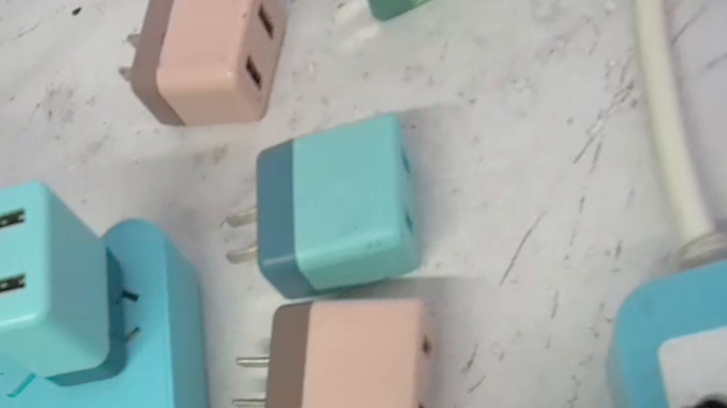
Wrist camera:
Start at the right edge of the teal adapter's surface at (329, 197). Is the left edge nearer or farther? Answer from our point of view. Farther
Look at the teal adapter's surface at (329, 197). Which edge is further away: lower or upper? Upper
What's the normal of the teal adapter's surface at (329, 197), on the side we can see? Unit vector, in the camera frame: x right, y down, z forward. (-0.26, -0.46, -0.85)
